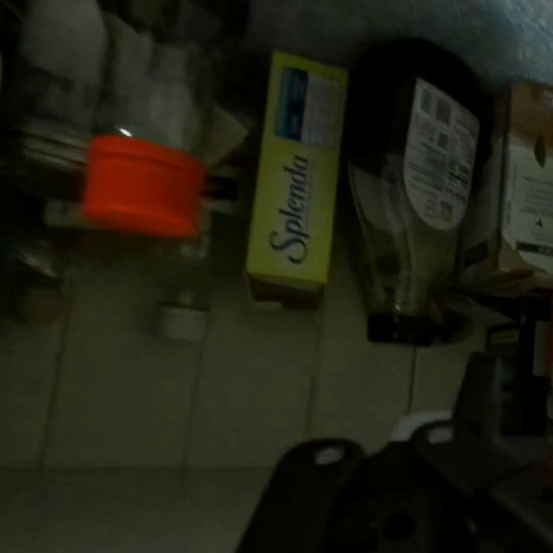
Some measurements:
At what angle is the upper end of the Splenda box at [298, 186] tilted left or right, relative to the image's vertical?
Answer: 7° right
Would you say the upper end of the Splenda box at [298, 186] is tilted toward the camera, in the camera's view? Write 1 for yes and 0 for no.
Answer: 0
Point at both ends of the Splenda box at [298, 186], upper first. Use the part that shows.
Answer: [312, 59] and [284, 306]
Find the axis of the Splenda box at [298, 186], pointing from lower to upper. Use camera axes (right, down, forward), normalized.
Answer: (0.12, -0.98, 0.14)
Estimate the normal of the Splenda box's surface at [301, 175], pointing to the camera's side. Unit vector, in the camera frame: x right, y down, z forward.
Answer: (0.09, -0.14, -0.99)
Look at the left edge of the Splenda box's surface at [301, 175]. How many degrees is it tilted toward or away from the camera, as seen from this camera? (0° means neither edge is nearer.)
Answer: 8° toward
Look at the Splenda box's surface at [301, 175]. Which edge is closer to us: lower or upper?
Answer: lower
